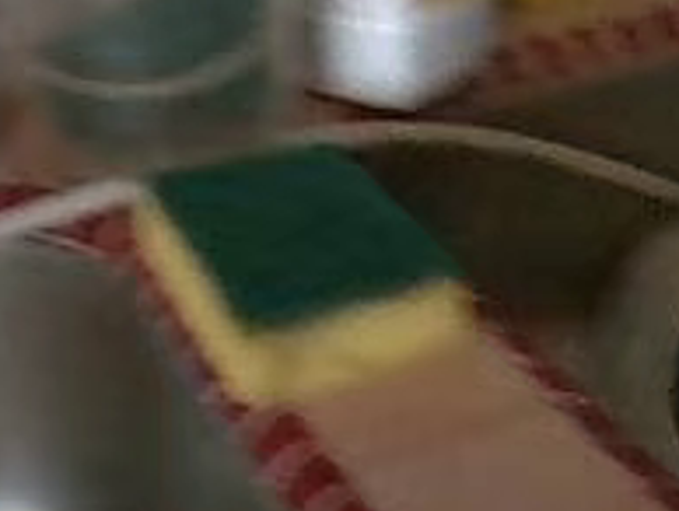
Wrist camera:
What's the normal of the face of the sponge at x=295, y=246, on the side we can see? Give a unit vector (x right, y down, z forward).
(0.00, -0.82, -0.58)
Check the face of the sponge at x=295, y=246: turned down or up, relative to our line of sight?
up
